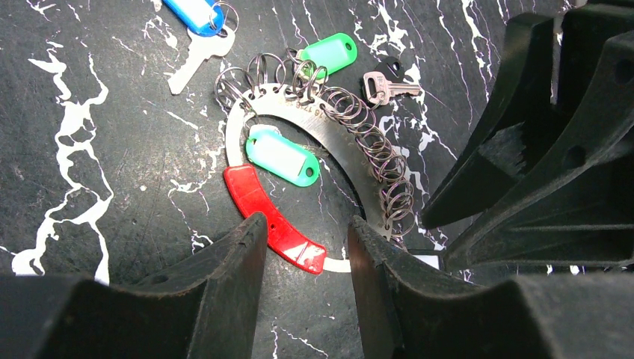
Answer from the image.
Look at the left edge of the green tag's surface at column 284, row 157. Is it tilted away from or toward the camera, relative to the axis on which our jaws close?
Toward.
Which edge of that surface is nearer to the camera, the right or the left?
Left.
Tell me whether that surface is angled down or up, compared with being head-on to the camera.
Up.
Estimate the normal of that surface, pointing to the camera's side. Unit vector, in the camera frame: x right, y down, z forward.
(0.45, -0.11, -0.89)
